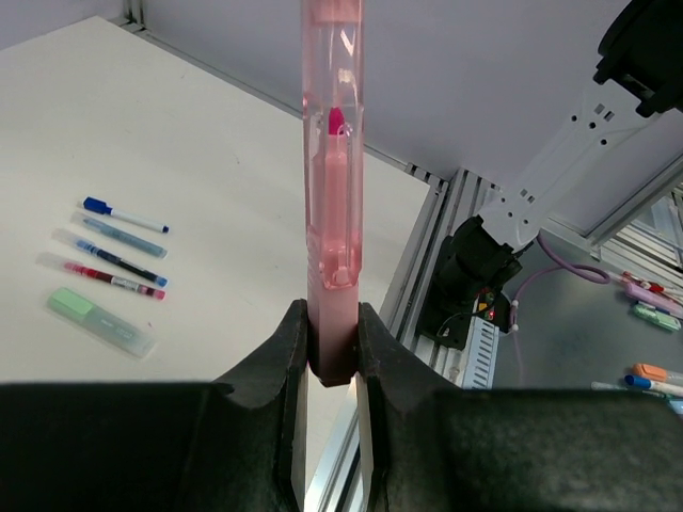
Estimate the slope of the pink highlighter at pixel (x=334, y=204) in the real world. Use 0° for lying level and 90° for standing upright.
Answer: 54 degrees
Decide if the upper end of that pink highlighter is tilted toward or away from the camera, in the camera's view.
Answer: toward the camera
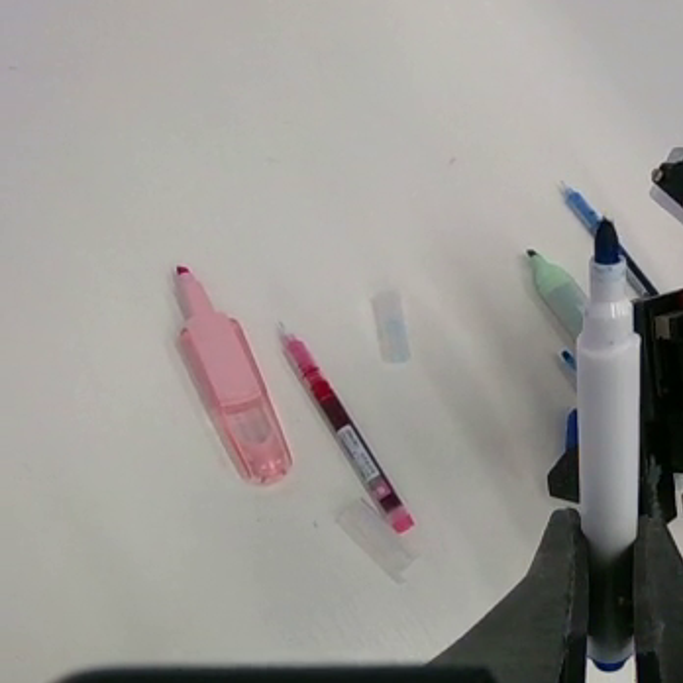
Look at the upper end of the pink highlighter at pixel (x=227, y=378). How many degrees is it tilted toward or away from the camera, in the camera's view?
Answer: away from the camera by 25 degrees
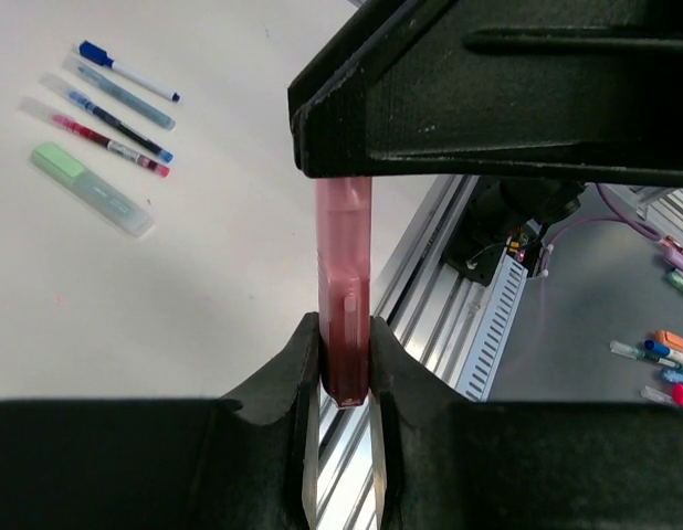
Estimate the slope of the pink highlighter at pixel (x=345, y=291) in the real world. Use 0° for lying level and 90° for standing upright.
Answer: 47 degrees
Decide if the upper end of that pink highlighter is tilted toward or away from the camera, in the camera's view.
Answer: toward the camera
